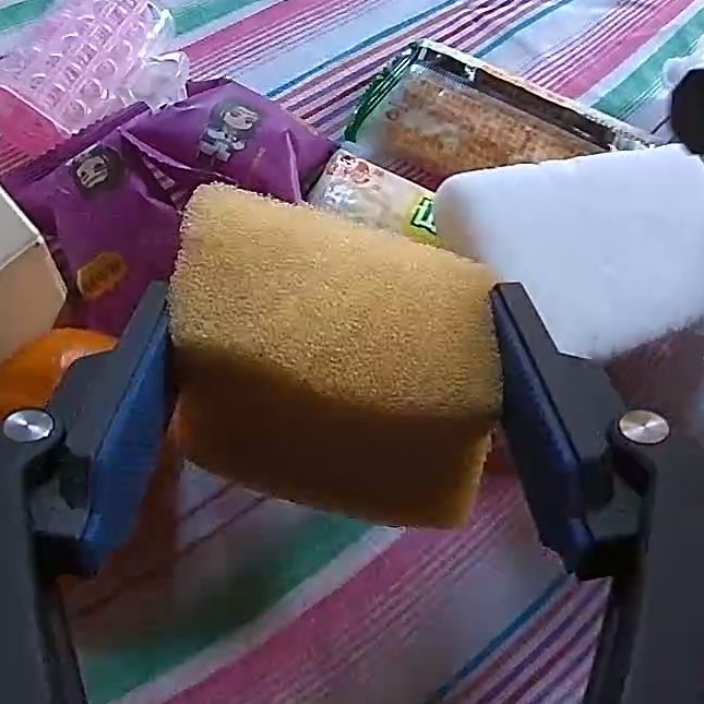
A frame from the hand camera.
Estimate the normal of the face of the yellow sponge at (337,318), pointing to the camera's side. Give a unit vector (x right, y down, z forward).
x=0.08, y=-0.50, z=-0.86

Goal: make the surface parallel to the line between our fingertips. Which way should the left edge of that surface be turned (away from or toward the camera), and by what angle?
turn it 2° away from the camera

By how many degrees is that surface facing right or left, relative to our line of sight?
4° right

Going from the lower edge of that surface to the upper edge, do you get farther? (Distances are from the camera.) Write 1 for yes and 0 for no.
1

